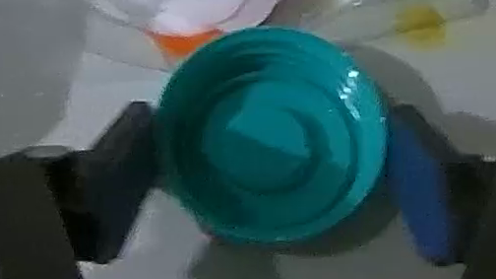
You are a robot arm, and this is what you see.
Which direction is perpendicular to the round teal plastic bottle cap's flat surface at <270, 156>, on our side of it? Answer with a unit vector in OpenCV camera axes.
(-0.10, -0.14, -0.99)
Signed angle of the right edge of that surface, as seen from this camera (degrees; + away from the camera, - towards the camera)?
-4
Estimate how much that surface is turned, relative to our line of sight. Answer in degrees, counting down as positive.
-7
